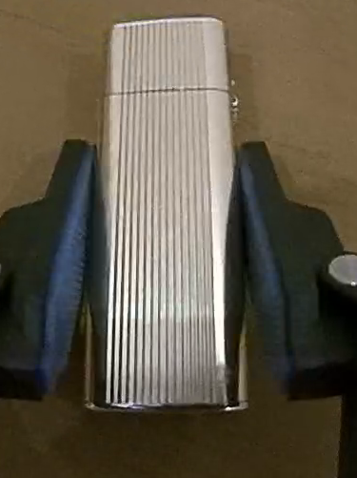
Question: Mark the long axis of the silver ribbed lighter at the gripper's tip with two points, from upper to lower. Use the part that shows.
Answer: (173, 16) and (155, 412)

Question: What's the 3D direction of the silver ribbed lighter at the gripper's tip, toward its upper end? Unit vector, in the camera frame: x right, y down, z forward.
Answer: x=0.03, y=-0.96, z=0.29

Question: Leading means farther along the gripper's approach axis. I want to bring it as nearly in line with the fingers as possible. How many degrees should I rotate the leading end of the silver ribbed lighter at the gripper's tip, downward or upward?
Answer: Turn it 35° down.

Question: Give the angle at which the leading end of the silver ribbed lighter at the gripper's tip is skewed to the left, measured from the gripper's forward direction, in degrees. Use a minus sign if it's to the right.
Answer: -3

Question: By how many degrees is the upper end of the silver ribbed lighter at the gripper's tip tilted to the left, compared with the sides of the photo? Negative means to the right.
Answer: -3

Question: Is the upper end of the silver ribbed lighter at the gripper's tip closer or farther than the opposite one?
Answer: Farther.

